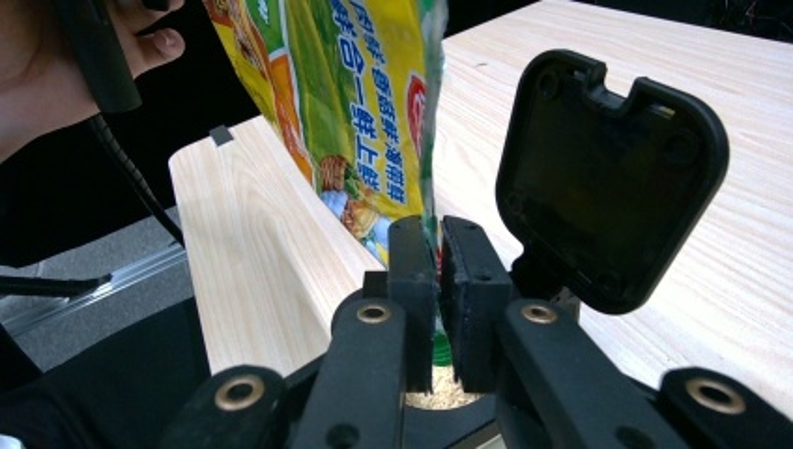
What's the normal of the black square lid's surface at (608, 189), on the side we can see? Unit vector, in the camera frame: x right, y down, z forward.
[-0.92, 0.20, -0.33]
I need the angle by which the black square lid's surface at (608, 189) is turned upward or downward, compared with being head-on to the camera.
12° down.
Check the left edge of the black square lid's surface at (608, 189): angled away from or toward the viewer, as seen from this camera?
Away.
